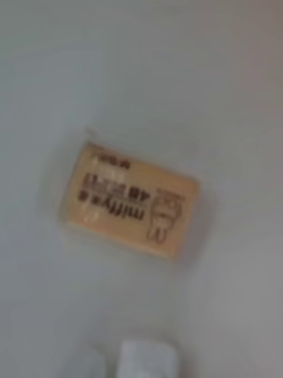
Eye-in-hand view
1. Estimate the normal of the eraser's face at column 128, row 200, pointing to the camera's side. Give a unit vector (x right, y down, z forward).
x=0.16, y=-0.04, z=-0.99
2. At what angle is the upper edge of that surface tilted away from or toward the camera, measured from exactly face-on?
away from the camera by 2°
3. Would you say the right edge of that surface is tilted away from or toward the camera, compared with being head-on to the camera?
away from the camera
